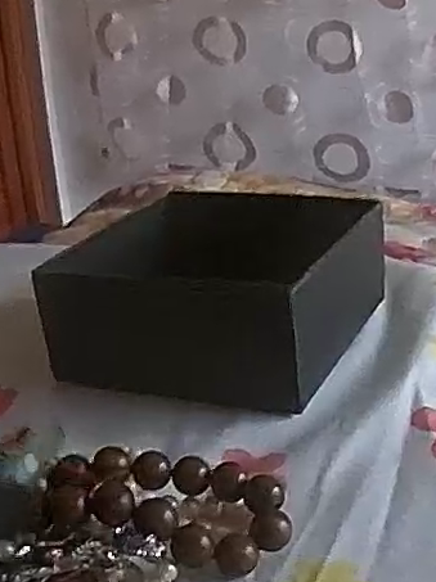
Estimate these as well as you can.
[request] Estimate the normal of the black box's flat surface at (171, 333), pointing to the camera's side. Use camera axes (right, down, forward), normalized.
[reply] [-0.44, 0.38, -0.81]
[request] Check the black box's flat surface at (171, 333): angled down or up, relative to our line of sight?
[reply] down
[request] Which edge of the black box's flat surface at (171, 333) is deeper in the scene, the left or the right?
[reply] left
